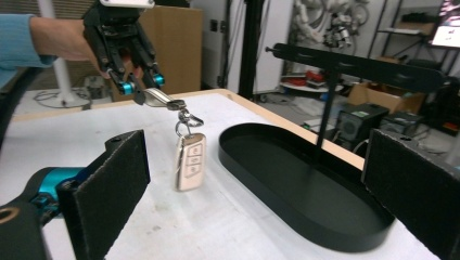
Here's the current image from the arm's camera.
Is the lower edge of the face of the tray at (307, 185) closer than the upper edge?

yes

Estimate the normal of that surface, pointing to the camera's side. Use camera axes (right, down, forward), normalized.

x=0.07, y=-0.90, z=-0.44

